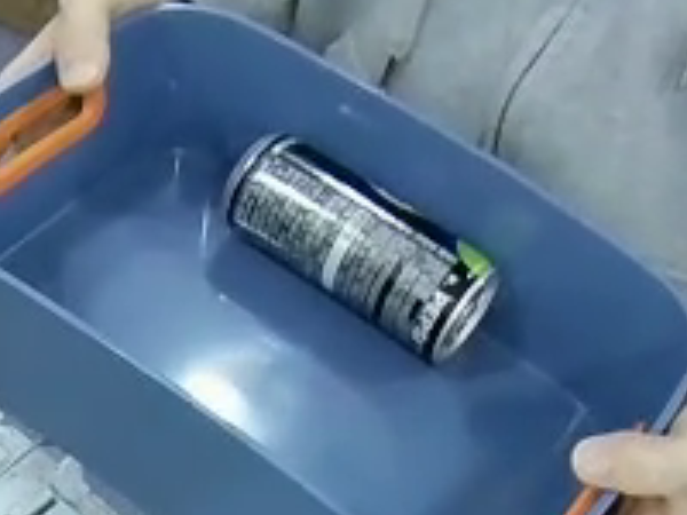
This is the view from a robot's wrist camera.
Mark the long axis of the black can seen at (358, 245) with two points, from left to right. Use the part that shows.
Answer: (236, 166) and (476, 328)
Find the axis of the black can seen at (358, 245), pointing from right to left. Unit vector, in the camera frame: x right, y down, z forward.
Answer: [-0.80, -0.54, 0.27]
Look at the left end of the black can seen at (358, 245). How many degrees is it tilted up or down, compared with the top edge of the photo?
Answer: 34° up
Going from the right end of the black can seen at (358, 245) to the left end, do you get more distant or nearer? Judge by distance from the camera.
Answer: More distant
